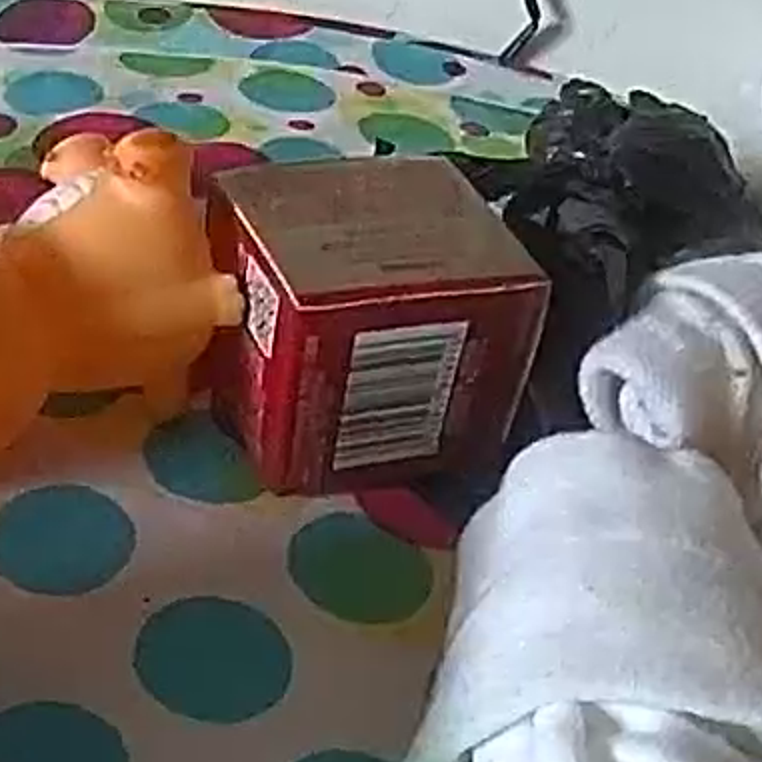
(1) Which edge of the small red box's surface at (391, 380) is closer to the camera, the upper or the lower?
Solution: the upper edge
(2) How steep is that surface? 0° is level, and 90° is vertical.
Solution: 88 degrees
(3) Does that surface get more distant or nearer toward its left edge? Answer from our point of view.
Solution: nearer
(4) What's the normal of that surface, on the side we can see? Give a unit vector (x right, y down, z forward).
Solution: (0.37, 0.64, -0.67)
